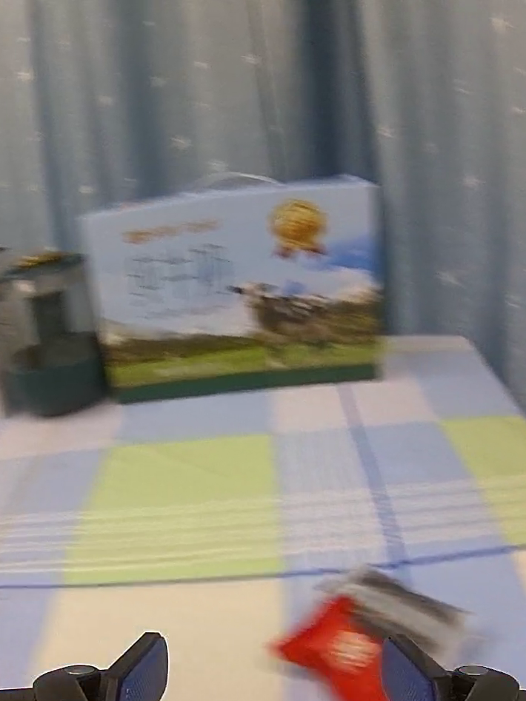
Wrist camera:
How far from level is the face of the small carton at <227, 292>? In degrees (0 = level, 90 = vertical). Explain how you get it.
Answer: Normal (right, down, forward): x=-0.01, y=0.31, z=-0.95
Up: x=-0.10, y=-0.93, z=-0.37
Result: 86°
